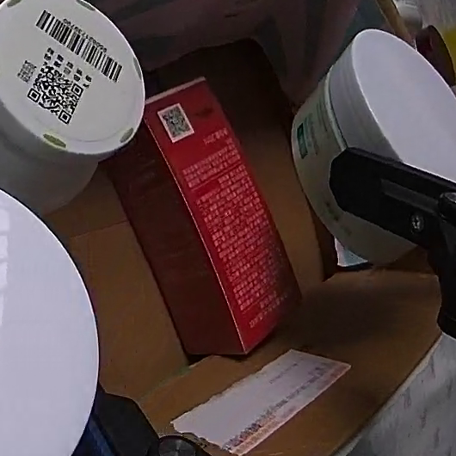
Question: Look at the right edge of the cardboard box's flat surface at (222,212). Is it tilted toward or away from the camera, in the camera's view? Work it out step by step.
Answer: Normal (right, down, forward): x=0.65, y=-0.18, z=-0.74
Result: Away from the camera

